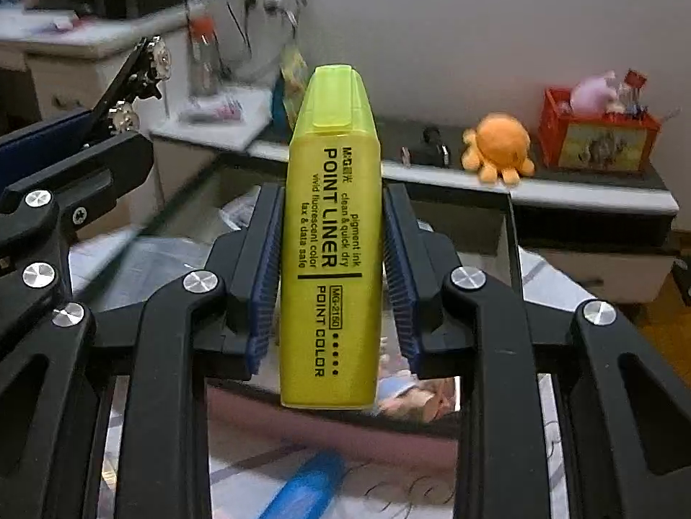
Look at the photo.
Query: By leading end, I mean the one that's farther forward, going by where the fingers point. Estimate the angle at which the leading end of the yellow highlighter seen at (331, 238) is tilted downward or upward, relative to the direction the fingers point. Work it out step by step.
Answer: Ends: upper (335, 65); lower (327, 408)
Axis, lower to upper (right, down, forward): (0.00, -0.93, 0.36)
Fingers: (-0.03, -0.60, 0.80)
Result: Upward by 32°.
